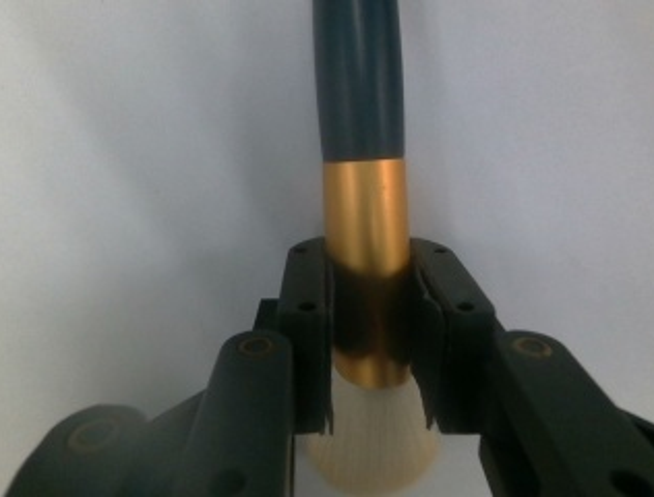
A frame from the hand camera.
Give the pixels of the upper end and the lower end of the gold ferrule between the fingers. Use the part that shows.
(362, 160) and (372, 388)

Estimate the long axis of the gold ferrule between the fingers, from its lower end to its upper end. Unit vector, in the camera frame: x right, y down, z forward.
(-0.05, -0.99, -0.14)

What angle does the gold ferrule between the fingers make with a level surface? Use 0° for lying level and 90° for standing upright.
9 degrees.

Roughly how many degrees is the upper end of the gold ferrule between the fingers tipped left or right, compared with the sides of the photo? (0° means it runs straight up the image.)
Left by 2 degrees.

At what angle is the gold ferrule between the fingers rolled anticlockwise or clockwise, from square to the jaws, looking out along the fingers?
Anticlockwise by 4 degrees.

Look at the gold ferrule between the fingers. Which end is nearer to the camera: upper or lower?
Upper.

